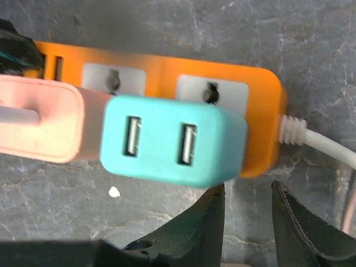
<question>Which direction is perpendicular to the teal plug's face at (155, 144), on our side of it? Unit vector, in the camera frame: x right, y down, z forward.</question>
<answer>[-0.36, -0.08, -0.93]</answer>
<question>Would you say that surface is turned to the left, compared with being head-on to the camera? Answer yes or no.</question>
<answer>yes</answer>
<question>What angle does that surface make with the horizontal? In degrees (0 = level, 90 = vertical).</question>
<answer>4°</answer>
